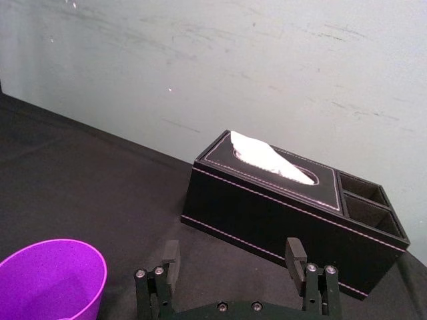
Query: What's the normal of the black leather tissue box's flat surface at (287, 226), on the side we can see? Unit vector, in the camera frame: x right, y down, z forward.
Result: (-0.33, 0.39, -0.86)
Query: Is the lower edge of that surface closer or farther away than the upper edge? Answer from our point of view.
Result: Farther away.
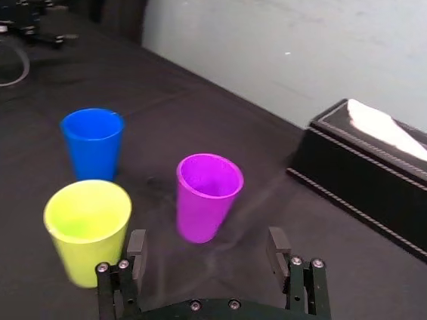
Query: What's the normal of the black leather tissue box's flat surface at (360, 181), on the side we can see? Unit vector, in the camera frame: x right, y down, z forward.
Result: (-0.64, 0.39, -0.66)
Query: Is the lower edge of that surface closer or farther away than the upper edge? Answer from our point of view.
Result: Farther away.
